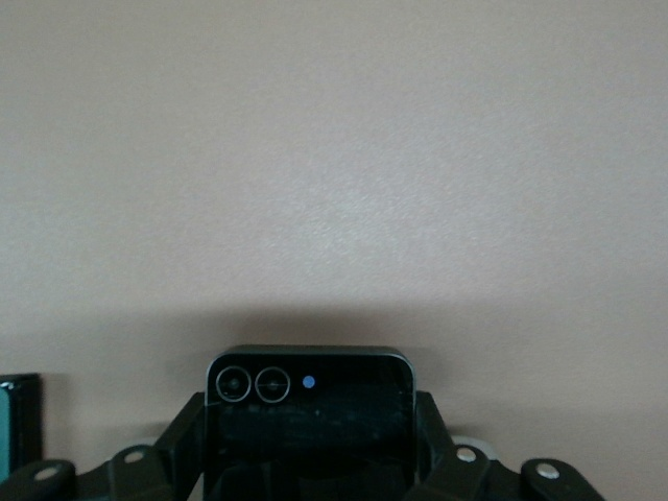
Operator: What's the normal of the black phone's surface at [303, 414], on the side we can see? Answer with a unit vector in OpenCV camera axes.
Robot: x=0.01, y=-0.13, z=-0.99
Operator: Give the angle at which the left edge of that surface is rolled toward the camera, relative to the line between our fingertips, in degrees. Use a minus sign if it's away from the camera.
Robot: 2
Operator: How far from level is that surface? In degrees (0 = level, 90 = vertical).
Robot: 4°
